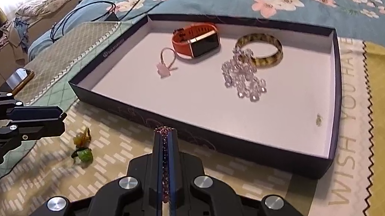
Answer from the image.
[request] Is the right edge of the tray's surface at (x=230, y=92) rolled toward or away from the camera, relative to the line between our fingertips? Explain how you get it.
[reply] Normal (right, down, forward): [-0.19, -0.66, -0.73]
Line between the fingertips: [0.99, 0.00, 0.13]
Result: Toward the camera
